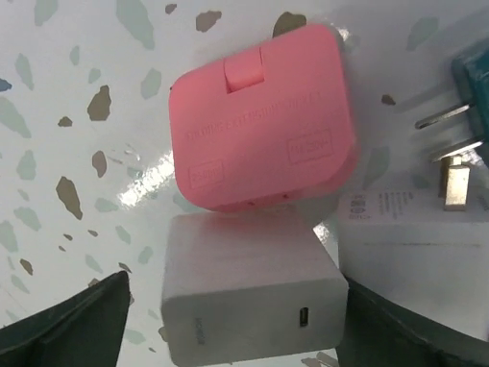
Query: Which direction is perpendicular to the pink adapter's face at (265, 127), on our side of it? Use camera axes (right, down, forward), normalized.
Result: x=-0.38, y=-0.17, z=-0.91
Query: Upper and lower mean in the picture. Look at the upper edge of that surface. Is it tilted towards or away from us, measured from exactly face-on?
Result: away from us
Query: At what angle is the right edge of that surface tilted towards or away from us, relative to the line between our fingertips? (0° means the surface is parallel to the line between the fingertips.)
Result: towards us by 24°
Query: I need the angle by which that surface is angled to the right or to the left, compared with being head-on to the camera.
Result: to the left by 20°
